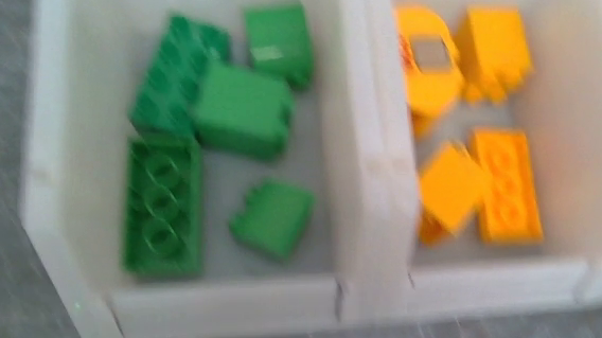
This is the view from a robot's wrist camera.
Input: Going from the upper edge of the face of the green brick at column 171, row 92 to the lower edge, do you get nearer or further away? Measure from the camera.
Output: nearer
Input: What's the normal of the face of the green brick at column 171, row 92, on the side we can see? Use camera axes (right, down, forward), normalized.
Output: x=0.13, y=-0.37, z=-0.92
